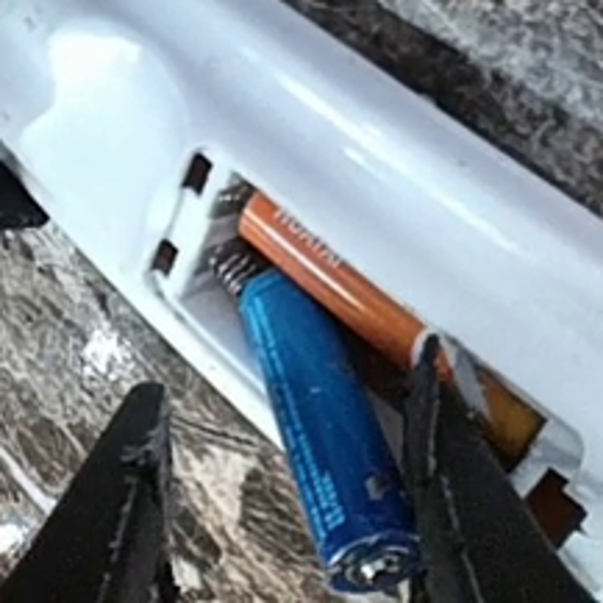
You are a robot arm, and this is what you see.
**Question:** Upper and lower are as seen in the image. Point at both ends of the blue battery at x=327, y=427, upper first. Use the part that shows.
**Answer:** x=267, y=264 and x=391, y=589

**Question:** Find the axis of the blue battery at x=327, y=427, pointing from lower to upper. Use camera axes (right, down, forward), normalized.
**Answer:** x=-0.27, y=-0.70, z=0.66

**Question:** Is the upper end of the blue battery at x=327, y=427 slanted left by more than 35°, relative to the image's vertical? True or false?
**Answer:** False.

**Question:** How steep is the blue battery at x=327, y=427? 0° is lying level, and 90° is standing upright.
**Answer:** 32°.

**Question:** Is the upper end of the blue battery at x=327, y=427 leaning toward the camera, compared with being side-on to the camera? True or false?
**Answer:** False.

